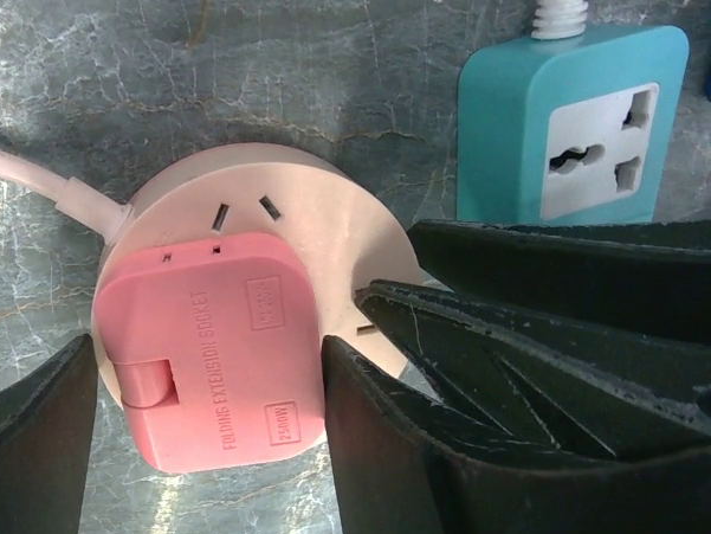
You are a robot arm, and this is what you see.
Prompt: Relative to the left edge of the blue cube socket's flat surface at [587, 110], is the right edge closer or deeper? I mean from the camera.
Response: Deeper.

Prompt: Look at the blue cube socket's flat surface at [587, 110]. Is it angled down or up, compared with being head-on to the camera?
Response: Down.

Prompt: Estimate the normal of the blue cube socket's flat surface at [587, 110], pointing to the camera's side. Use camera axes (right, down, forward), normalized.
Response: x=0.41, y=0.42, z=-0.81

